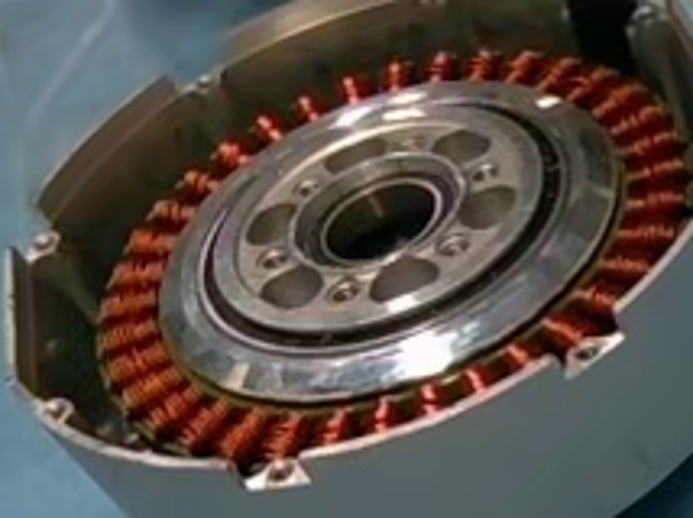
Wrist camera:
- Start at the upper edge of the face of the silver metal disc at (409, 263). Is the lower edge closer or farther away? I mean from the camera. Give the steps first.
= Normal (right, down, forward): x=-0.38, y=-0.74, z=-0.56
Result: Closer
